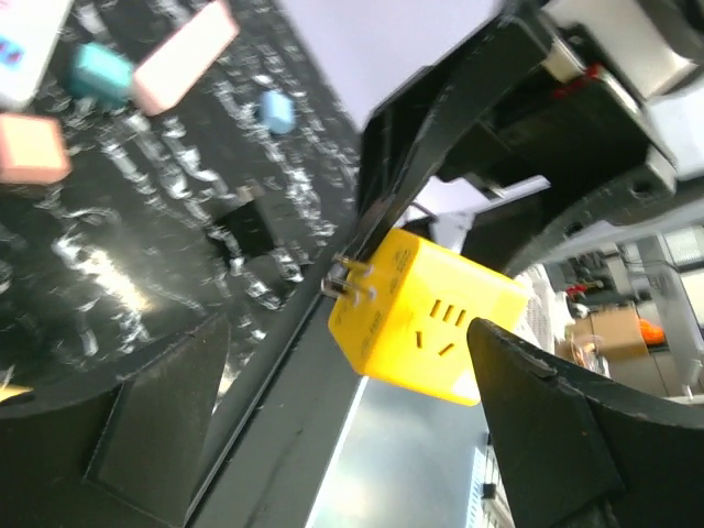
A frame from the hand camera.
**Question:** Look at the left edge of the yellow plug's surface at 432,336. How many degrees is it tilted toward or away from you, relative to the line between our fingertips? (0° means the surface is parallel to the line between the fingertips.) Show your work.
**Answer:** Normal (right, down, forward): x=0.28, y=0.21, z=-0.94
Line between the fingertips: x=1.00, y=0.01, z=0.00
Result: 16 degrees toward me

